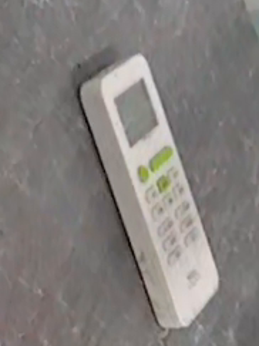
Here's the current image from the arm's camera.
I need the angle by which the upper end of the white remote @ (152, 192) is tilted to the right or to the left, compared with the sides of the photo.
Left by 19 degrees
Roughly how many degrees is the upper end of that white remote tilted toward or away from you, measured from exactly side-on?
Toward by 14 degrees
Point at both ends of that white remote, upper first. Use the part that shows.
(109, 63) and (196, 322)
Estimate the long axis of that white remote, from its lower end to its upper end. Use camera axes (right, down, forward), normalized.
x=-0.33, y=-0.92, z=-0.22
